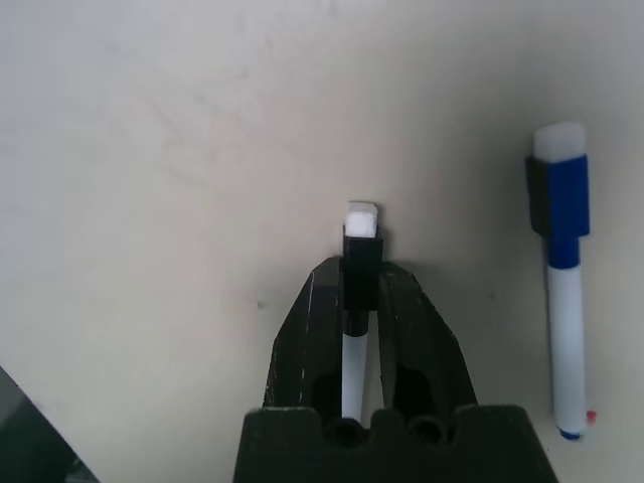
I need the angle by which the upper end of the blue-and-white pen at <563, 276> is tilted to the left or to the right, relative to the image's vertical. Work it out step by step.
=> Ends: upper <555, 124>; lower <571, 439>
Result: 3° left.
